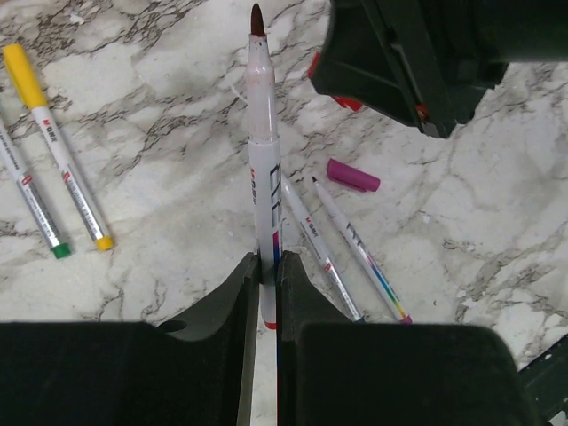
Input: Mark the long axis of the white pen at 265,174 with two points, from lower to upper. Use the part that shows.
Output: 273,328 and 256,3
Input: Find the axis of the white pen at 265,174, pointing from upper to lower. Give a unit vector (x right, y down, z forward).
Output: x=0.02, y=0.82, z=0.57
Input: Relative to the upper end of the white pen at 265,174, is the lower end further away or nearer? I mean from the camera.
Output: Further away.
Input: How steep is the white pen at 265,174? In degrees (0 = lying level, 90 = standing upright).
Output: 37°.
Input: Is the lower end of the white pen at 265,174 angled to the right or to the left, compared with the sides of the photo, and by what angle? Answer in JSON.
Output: {"direction": "right", "degrees": 3}
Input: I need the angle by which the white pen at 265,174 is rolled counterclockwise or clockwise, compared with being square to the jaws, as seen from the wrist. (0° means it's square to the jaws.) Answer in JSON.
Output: {"direction": "CCW", "degrees": 1}
